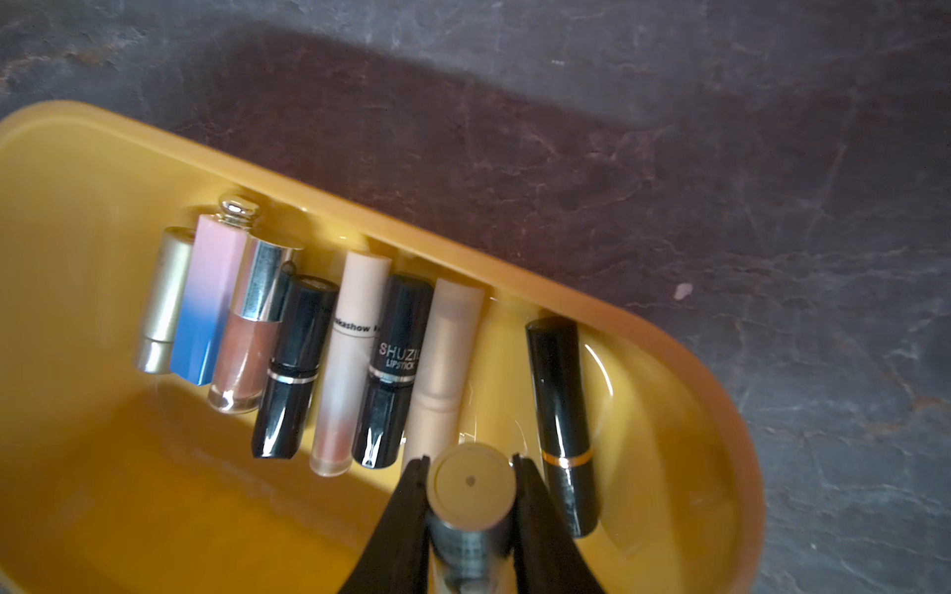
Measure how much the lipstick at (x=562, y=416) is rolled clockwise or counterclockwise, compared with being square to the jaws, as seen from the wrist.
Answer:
10 degrees counterclockwise
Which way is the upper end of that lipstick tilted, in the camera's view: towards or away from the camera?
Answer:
towards
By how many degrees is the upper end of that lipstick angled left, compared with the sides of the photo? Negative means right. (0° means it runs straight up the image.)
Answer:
7
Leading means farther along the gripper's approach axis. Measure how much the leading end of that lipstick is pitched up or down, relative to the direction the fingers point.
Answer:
69 degrees up
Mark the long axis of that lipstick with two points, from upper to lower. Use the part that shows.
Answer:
(x=549, y=317) and (x=577, y=537)
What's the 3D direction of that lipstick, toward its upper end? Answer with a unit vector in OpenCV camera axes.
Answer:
[-0.15, -0.98, -0.11]
